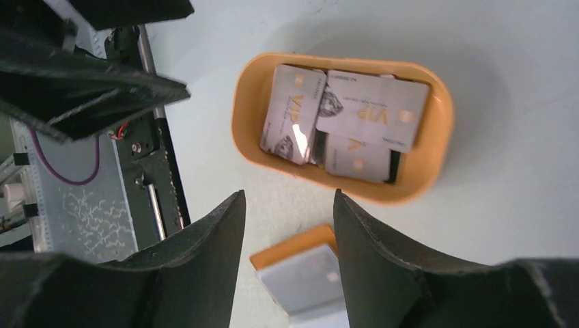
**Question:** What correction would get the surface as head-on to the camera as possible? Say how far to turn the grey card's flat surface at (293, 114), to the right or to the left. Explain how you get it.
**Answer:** Normal (right, down, forward): (-0.51, 0.09, -0.85)
Result: Turn it right by 30 deg.

